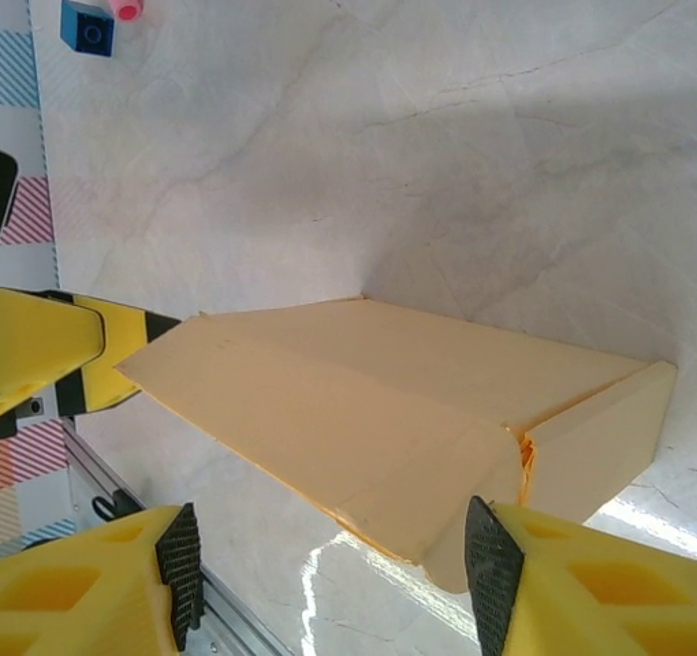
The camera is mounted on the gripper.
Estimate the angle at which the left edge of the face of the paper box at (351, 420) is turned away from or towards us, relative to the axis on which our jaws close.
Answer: 7° away
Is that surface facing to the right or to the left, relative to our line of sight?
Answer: Left
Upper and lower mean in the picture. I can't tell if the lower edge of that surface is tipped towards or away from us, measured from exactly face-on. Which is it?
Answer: Towards
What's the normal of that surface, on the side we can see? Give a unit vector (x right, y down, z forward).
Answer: x=-0.12, y=-0.88, z=-0.46
